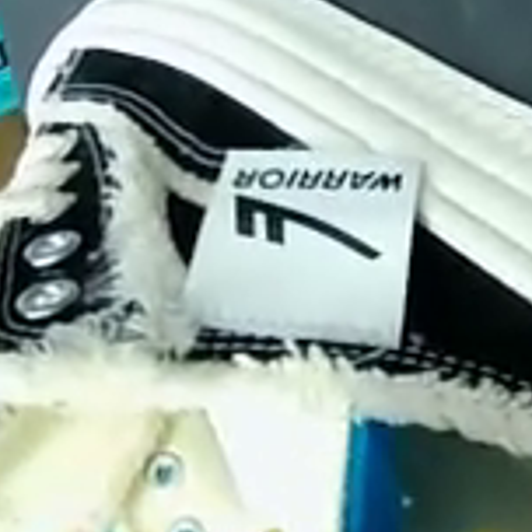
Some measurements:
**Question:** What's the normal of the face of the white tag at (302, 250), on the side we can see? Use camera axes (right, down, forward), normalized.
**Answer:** [-0.31, -0.50, -0.81]

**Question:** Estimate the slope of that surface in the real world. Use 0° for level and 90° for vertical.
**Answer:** 76°

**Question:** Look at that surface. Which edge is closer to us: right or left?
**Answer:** Right

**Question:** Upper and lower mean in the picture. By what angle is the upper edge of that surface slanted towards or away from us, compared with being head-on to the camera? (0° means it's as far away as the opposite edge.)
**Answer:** Away by 32°

